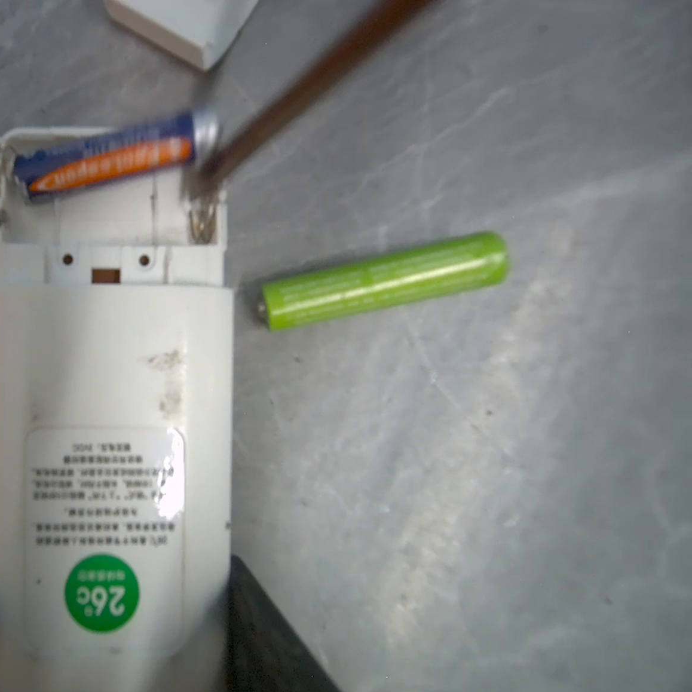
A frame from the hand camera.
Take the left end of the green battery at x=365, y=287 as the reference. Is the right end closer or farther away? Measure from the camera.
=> farther away
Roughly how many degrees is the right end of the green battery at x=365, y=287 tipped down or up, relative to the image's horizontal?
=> 13 degrees up
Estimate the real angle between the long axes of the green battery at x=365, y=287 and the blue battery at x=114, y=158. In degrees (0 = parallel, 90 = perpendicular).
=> 8 degrees
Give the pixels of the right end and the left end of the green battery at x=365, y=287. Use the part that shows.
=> x=507, y=254 and x=258, y=312
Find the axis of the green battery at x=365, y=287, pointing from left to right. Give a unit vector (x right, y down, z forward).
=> x=0.95, y=-0.20, z=0.26
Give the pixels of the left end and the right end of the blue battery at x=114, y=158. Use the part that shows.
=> x=15, y=182 and x=218, y=133
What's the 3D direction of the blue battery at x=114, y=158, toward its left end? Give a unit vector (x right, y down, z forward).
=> x=-0.91, y=0.16, z=-0.39
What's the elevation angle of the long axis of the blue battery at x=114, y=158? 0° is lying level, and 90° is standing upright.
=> 8 degrees
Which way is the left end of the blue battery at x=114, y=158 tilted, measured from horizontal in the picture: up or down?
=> down
